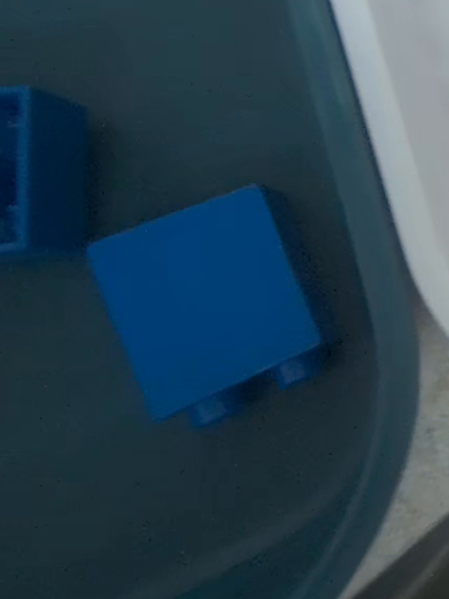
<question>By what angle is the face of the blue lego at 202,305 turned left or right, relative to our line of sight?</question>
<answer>Left by 21 degrees.</answer>
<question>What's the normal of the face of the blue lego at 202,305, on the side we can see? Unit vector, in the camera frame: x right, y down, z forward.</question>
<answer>[-0.35, -0.02, -0.94]</answer>
